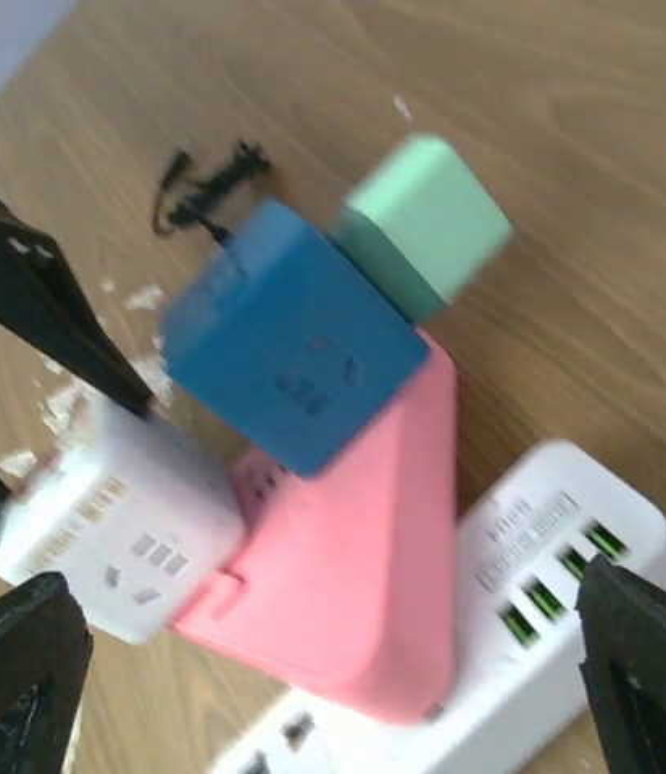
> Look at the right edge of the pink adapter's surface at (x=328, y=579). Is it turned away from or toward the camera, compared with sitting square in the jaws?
Toward
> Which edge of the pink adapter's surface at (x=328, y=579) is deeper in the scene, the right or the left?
Left
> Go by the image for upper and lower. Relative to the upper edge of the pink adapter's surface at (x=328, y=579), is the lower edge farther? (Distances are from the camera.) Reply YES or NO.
NO
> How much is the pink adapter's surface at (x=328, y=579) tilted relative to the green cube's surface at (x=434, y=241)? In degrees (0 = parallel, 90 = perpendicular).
81 deg
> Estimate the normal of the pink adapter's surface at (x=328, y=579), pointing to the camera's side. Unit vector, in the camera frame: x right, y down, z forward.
[-0.62, -0.56, -0.55]
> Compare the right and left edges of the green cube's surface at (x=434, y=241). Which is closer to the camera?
Left
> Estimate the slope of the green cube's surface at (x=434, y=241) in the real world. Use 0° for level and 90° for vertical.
62 deg
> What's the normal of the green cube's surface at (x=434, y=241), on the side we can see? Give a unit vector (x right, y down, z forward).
[0.29, 0.30, -0.91]
